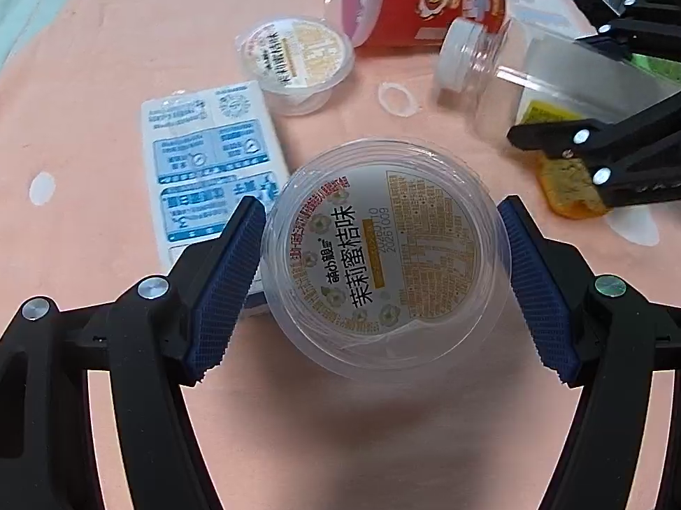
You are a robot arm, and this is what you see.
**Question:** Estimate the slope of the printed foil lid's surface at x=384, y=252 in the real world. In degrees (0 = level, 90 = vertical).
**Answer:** 31 degrees

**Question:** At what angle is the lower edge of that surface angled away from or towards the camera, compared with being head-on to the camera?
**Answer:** away by 10 degrees

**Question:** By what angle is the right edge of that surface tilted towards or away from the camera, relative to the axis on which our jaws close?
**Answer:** away by 1 degree

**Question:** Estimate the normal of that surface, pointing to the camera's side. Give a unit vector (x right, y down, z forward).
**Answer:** x=-0.06, y=0.17, z=-0.98

